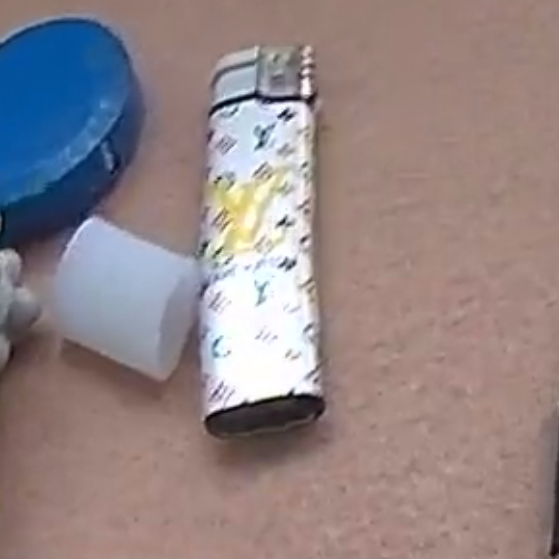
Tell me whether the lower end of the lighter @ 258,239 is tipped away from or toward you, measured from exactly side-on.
toward me
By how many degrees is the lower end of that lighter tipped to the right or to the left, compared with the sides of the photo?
1° to the right
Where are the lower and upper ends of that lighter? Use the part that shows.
267,432 and 263,47
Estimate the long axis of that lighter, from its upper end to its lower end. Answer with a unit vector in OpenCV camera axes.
(0.05, 0.81, -0.58)
